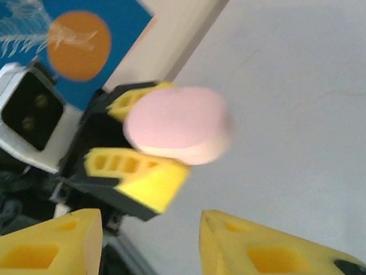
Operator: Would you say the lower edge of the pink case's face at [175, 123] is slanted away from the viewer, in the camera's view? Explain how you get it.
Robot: Normal (right, down, forward): (-0.34, -0.41, -0.85)
Result: no
